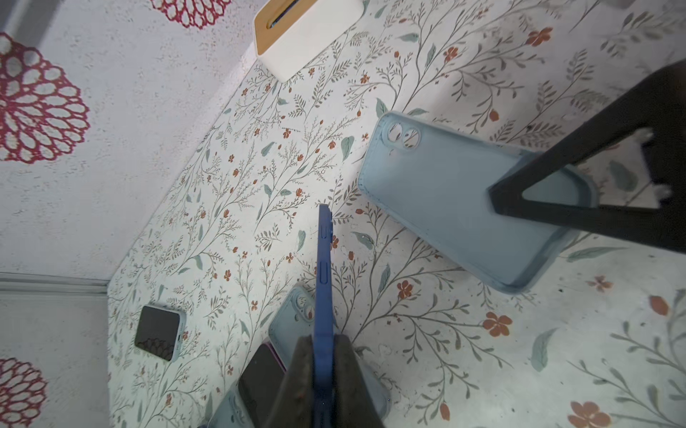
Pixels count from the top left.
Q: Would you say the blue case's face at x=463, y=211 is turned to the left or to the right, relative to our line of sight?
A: Left.
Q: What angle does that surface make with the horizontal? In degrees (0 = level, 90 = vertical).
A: 28 deg.
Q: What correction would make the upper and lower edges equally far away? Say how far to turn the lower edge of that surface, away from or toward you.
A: Turn it toward me by 6 deg.
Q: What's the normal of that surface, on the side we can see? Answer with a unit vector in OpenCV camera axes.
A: [-0.74, 0.10, -0.67]
